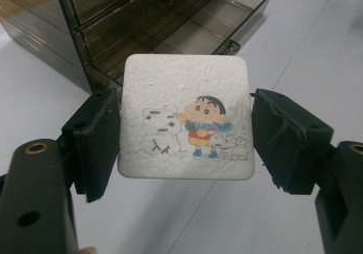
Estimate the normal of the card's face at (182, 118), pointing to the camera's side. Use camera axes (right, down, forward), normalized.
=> [0.04, -0.27, -0.96]
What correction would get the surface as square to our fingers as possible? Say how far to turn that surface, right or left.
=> 0°.
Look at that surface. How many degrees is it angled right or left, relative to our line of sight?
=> 3° right.
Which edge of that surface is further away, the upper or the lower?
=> The upper edge.
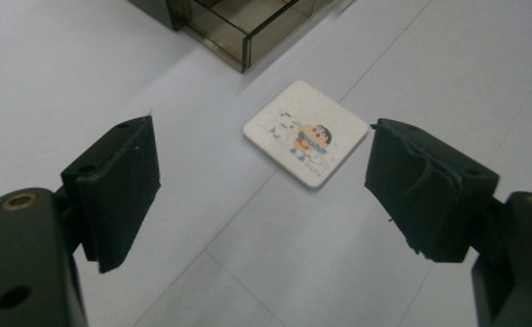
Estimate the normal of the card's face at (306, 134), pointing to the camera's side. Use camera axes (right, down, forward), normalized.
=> [0.03, -0.45, -0.89]
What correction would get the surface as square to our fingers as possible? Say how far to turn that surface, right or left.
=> Turn it 3° right.
